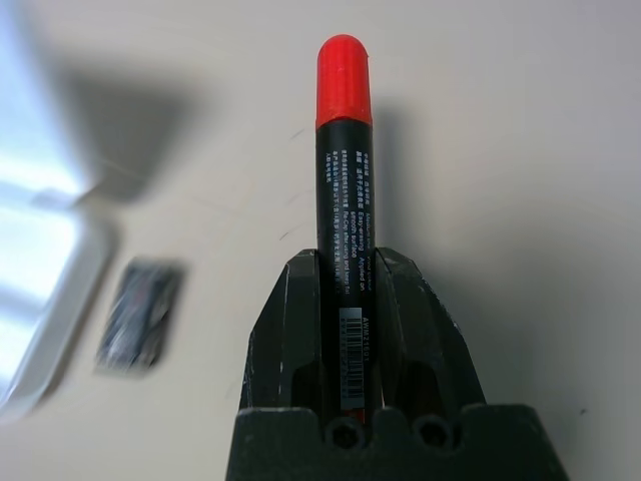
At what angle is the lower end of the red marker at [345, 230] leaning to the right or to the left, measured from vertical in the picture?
to the right by 1 degree

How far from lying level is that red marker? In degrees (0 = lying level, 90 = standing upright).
6 degrees

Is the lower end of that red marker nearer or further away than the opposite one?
nearer

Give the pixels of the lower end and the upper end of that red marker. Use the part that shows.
[350, 421] and [340, 35]

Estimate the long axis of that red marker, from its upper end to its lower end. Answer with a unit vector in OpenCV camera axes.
[0.01, 0.98, -0.19]

